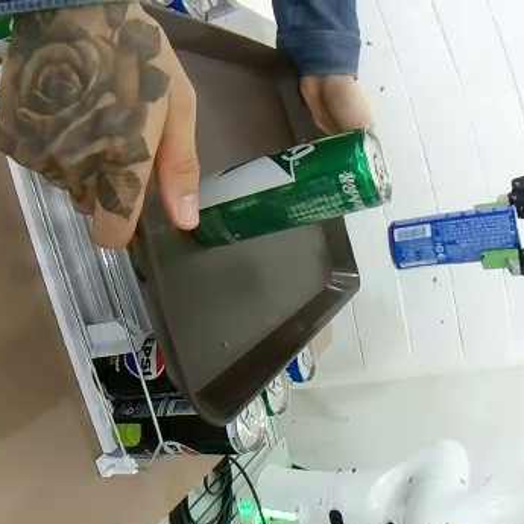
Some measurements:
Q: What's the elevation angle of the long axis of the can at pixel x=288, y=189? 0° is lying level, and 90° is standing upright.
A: 85°
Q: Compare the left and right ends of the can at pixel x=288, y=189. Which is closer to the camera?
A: right
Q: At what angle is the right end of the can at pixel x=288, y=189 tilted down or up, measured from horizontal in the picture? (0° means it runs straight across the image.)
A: 16° up
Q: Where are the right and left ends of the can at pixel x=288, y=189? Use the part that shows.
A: x=385, y=162 and x=192, y=219
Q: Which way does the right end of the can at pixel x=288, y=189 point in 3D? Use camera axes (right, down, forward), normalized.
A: x=0.90, y=-0.23, z=-0.37
